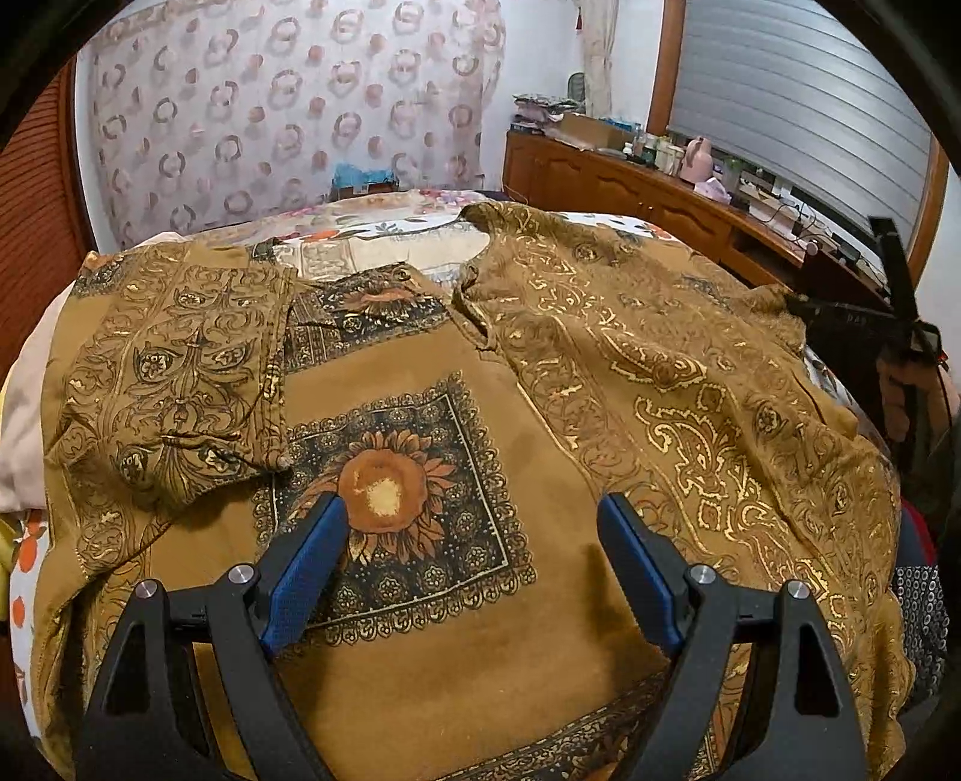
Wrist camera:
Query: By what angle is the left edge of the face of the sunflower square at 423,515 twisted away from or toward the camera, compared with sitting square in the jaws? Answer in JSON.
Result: {"direction": "toward", "degrees": 3}
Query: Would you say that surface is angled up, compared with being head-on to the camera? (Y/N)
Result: Y
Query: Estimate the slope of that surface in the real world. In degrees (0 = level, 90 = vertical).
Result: 4°
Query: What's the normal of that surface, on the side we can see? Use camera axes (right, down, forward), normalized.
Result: (0.09, -0.72, -0.69)
